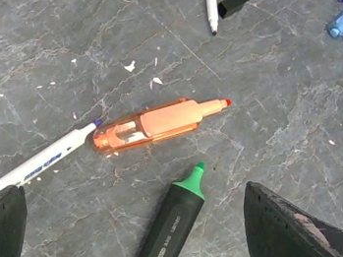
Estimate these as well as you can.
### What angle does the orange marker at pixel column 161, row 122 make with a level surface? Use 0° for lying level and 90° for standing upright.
0 degrees

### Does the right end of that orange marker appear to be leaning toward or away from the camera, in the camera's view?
away

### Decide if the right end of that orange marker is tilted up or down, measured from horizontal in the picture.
up

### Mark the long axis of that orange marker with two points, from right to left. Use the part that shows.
column 230, row 101 and column 94, row 143

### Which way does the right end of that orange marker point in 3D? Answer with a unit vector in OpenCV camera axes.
(0.90, -0.28, 0.34)

